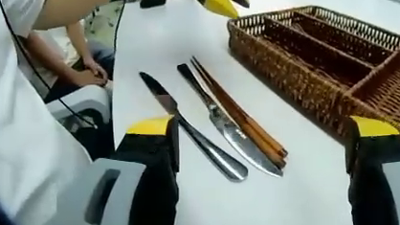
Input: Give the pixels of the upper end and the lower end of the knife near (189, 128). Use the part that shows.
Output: (143, 69) and (243, 179)
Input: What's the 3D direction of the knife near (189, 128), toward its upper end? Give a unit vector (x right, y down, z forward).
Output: [-0.55, -0.54, 0.64]
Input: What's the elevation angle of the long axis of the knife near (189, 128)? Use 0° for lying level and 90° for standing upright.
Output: 0°
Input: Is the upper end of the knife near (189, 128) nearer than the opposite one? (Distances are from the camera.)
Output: no
